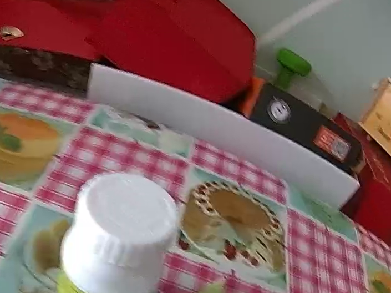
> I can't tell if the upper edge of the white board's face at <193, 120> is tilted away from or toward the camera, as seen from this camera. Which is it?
Toward
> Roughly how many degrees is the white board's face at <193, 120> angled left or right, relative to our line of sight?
Left by 5°
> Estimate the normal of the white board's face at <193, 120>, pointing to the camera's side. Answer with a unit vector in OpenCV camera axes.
[-0.08, 0.30, -0.95]
